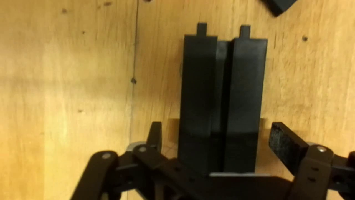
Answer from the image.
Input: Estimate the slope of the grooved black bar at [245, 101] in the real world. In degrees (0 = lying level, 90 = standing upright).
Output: 1 degree.
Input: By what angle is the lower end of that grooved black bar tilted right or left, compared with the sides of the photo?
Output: Left by 4 degrees.
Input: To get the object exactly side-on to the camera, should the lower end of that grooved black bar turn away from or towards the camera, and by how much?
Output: Turn it towards the camera by 6 degrees.
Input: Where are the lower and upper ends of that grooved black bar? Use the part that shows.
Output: [240, 174] and [250, 27]
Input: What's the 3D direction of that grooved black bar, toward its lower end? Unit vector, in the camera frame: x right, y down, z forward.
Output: [-0.03, 0.99, 0.10]
